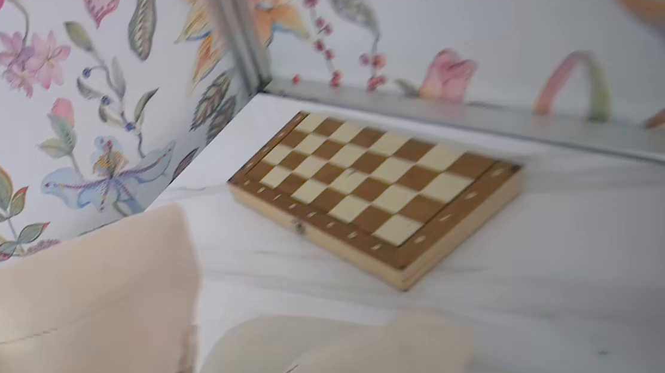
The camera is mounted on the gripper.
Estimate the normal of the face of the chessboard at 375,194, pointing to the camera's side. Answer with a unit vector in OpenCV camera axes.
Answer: x=-0.24, y=-0.67, z=-0.70
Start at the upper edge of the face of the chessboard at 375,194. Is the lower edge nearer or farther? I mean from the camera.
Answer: nearer
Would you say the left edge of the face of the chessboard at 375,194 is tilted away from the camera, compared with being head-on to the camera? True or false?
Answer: true
